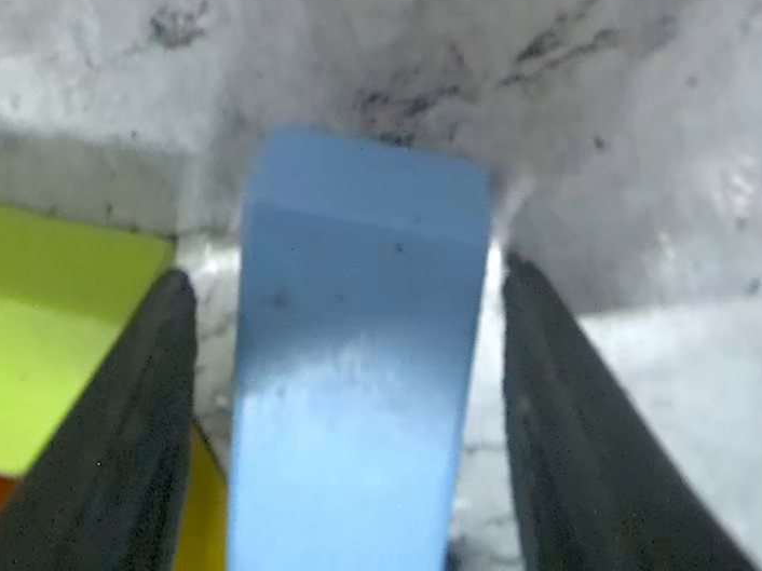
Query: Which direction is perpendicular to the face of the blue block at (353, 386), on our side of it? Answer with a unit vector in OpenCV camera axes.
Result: (-0.07, 0.59, -0.81)
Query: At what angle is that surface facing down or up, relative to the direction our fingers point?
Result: 17 degrees up
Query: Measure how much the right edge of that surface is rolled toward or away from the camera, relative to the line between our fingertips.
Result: 6 degrees toward the camera
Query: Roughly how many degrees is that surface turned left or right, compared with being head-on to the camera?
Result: 8 degrees left
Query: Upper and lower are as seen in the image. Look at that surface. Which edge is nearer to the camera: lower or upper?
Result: The upper edge
